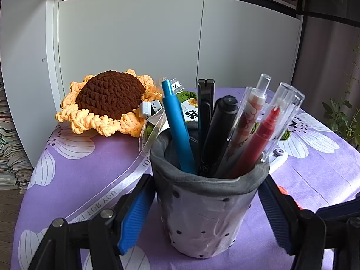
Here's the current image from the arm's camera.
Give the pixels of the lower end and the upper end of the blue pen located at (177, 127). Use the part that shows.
(190, 176) and (167, 78)
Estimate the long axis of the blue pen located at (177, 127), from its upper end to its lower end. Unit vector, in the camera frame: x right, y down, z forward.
(0.23, 0.97, 0.01)
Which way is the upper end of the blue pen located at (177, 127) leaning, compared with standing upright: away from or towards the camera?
Away
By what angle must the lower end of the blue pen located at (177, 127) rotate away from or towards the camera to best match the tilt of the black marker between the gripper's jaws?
Turn it 38° away from the camera
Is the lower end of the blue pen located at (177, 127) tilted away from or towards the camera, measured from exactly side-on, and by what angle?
2° towards
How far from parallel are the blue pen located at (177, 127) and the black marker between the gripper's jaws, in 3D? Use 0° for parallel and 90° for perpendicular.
43°
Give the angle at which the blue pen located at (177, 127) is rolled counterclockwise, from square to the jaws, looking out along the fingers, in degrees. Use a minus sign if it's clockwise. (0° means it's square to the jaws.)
14
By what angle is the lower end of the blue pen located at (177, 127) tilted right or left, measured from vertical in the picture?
13° right
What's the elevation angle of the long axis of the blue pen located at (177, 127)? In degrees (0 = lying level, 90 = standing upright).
54°
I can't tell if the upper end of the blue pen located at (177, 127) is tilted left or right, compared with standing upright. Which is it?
Left
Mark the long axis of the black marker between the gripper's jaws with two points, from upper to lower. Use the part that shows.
(230, 95) and (205, 176)
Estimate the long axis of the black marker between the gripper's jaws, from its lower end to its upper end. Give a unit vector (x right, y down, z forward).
(0.11, -0.78, -0.62)
